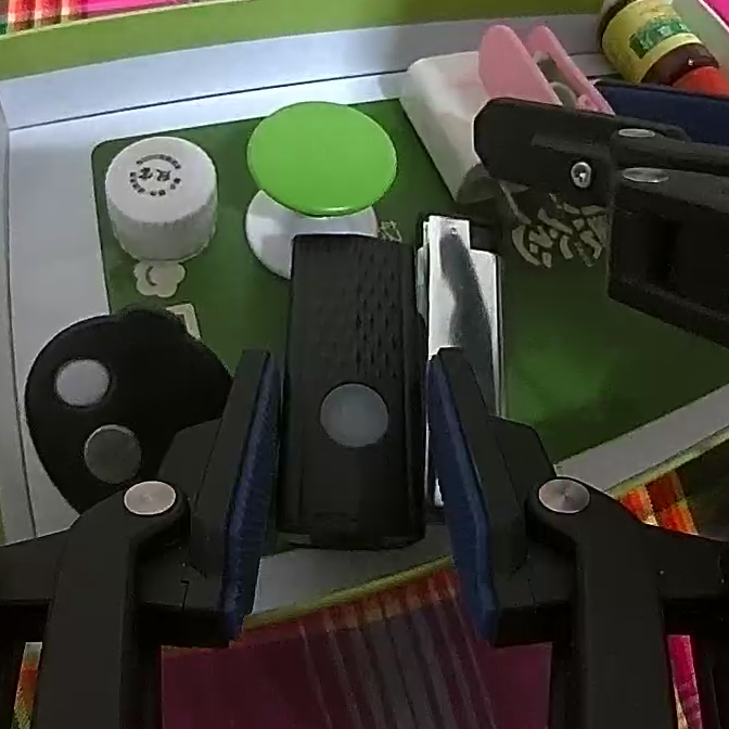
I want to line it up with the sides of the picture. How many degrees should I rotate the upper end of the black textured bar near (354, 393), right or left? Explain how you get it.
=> Ends: upper (352, 234); lower (357, 550)
Result: Turn it right by 1°.
